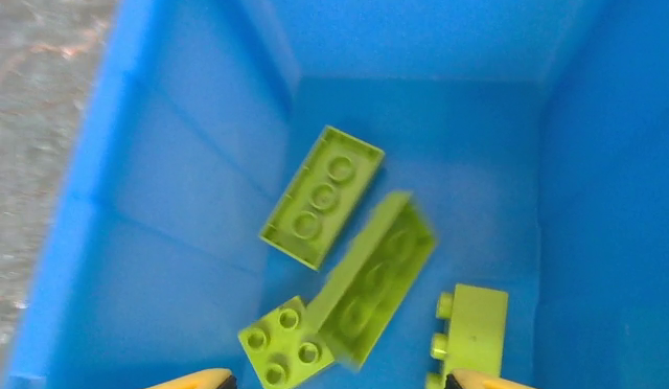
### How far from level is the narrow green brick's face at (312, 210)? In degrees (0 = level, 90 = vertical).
2°

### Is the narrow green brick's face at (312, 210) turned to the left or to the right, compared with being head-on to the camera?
To the left

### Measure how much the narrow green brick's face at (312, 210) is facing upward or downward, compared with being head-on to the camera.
16° upward

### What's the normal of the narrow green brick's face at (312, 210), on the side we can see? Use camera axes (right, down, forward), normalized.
x=-0.21, y=-0.31, z=-0.93

